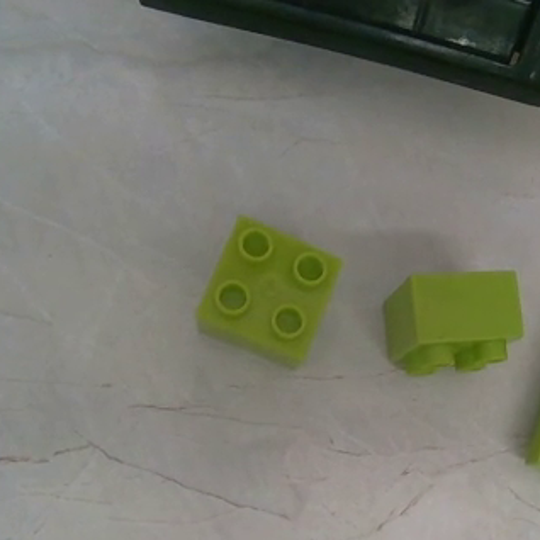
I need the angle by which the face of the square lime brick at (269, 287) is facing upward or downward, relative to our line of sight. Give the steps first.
Normal (right, down, forward): (0.09, -0.33, -0.94)
Result: 18° upward
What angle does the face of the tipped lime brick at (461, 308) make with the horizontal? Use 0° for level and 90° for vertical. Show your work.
Normal (right, down, forward): (0.08, -0.32, -0.94)
Up: (0.07, -0.29, -0.95)
Result: 2°
